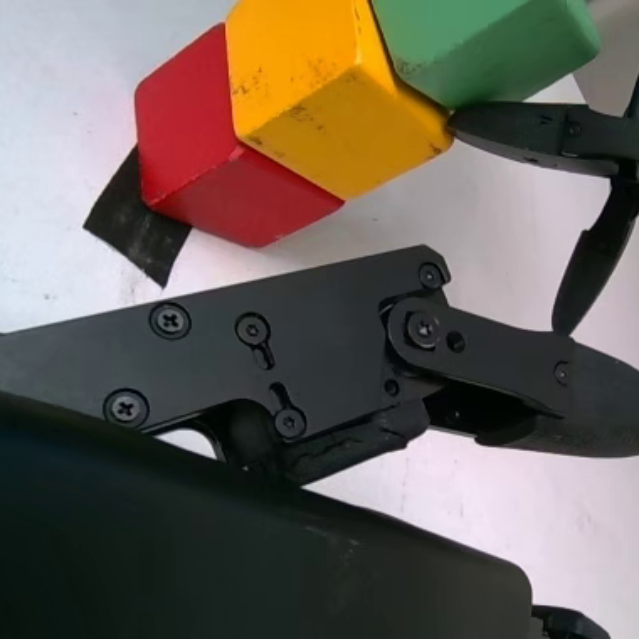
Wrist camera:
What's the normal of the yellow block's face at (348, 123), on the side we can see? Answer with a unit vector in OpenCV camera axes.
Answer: [0.11, 0.92, -0.38]
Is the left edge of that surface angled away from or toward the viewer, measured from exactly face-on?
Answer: Toward.
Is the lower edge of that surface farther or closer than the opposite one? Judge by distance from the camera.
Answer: Farther.
